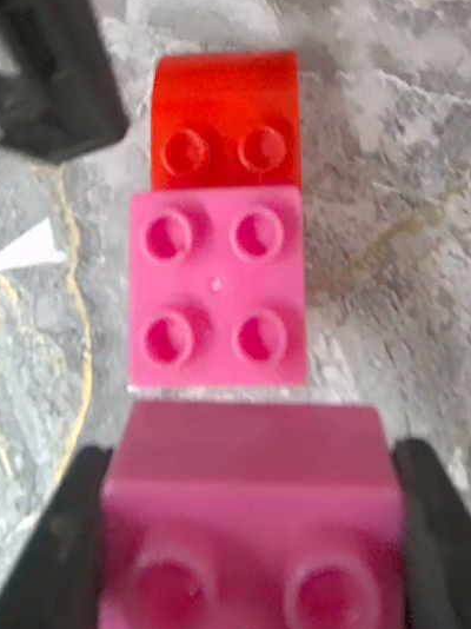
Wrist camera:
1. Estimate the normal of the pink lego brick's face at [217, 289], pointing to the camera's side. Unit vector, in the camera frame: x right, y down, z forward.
(-0.12, 0.22, -0.97)
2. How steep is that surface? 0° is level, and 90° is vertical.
8 degrees
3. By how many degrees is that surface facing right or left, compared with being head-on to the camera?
left by 8 degrees
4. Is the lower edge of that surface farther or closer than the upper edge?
farther
